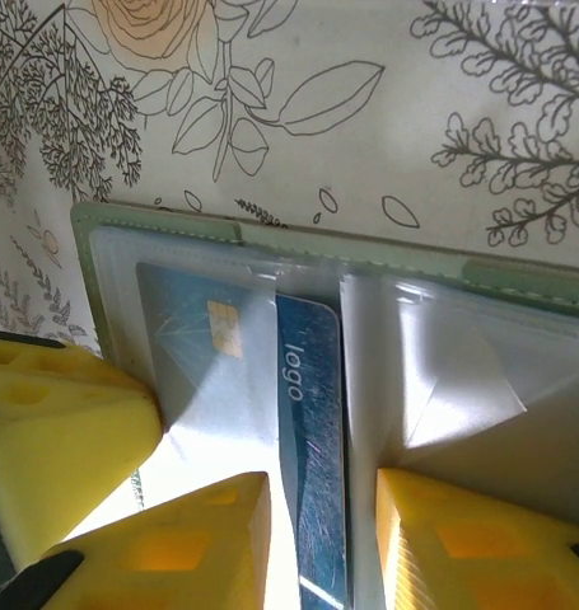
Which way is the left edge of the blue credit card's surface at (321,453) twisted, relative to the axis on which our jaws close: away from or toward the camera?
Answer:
away
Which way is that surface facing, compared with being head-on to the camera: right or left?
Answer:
left
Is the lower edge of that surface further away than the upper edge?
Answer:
yes
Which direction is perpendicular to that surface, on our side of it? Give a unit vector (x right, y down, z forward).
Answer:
x=-0.63, y=0.33, z=-0.71
